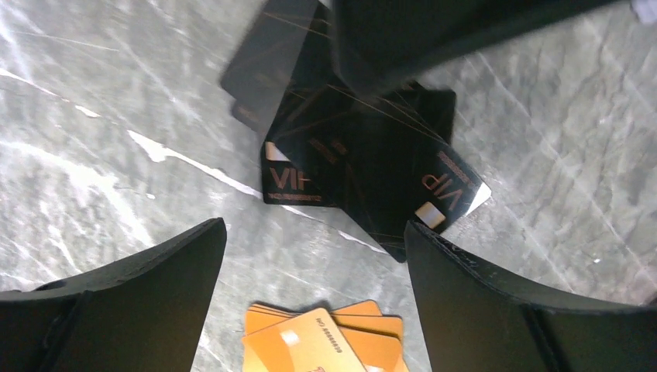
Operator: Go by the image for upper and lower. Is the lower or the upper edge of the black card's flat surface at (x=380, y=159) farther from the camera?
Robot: lower
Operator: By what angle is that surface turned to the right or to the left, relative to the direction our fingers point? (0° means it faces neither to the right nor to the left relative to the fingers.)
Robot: 9 degrees left
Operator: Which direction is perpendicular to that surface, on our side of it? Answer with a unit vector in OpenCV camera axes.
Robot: [-0.14, 0.30, -0.94]
